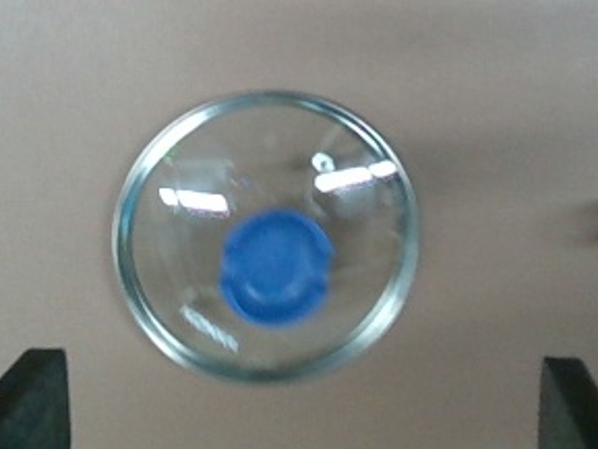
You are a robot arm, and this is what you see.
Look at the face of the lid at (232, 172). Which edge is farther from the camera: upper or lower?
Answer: Lower
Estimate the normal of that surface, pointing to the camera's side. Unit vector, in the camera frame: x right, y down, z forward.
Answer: [0.12, 0.25, -0.96]
